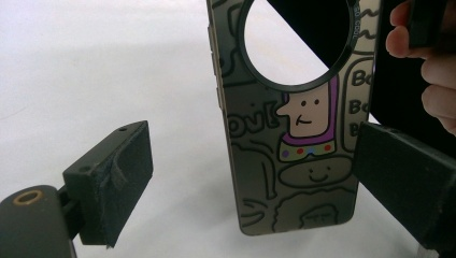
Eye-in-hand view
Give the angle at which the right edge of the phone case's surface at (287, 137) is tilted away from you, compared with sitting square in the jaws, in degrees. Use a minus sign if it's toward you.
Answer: 2
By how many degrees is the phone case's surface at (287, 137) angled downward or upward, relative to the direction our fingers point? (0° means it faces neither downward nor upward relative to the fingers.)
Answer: down by 7 deg
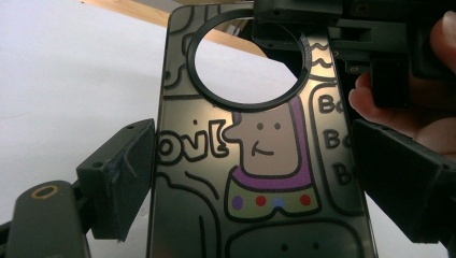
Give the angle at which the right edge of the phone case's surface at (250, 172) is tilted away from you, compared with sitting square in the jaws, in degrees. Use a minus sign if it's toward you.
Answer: -4
